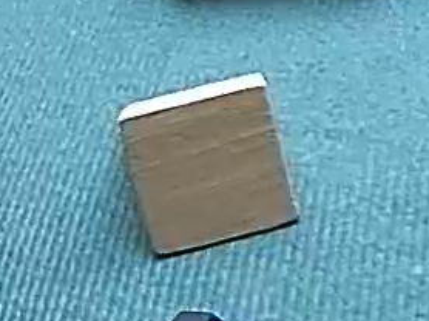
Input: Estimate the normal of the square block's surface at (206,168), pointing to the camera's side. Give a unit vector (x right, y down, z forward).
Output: x=-0.02, y=0.11, z=-0.99
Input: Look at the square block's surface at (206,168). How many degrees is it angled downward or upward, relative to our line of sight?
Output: down by 7°
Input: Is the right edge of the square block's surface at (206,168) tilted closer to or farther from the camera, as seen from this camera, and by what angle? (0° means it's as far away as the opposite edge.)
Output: closer by 2°
